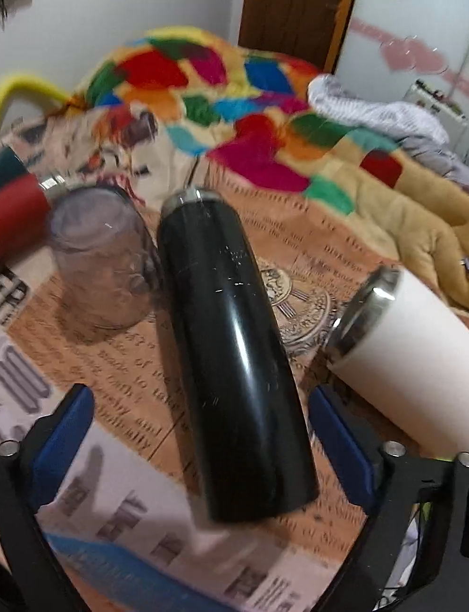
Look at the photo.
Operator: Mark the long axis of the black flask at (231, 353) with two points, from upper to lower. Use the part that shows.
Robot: (190, 187) and (266, 518)
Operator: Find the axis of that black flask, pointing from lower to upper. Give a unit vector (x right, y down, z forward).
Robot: x=-0.23, y=-0.89, z=0.40
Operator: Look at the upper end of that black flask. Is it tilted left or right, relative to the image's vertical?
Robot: left
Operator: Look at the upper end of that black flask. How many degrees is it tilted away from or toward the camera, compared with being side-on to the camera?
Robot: 22° away from the camera
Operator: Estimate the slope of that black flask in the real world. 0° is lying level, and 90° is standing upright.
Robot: 0°
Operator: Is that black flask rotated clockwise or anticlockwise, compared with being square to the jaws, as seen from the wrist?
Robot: anticlockwise
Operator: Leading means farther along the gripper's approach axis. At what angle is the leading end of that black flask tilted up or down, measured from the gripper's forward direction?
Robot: 50° up
